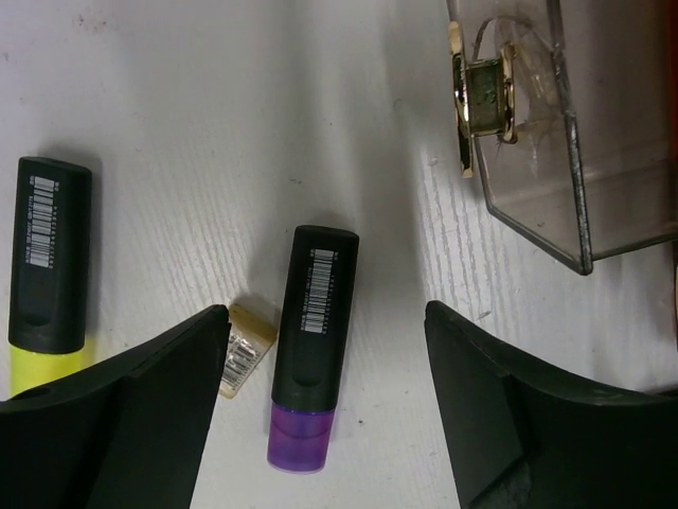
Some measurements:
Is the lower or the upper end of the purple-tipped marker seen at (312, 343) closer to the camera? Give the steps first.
Ends: lower (295, 472); upper (327, 227)
Axis, upper to lower (right, down, forward): [-0.13, 0.96, 0.26]
Result: the upper end
